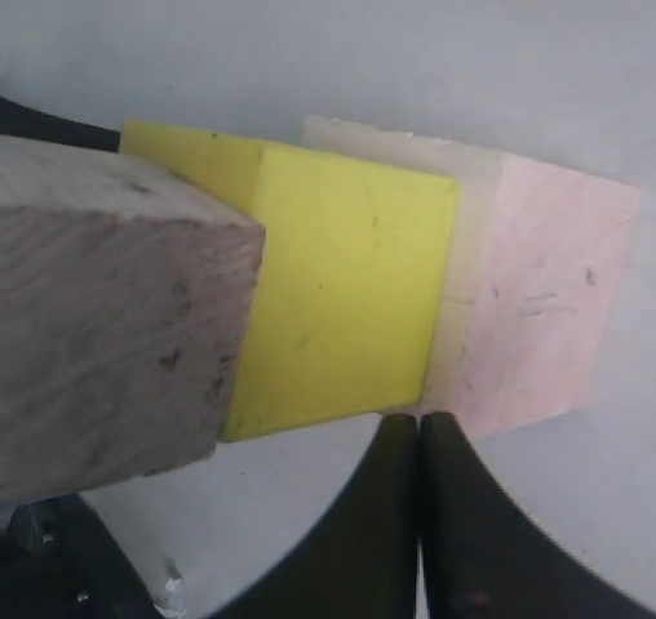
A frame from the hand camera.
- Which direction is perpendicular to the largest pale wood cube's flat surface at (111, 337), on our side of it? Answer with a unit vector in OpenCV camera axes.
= x=0.57, y=0.23, z=-0.79
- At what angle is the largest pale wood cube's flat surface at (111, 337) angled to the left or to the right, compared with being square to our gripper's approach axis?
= to the right by 42°
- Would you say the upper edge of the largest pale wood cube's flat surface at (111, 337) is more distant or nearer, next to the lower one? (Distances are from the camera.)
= nearer
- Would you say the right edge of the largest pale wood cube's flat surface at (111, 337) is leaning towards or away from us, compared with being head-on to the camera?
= away from us
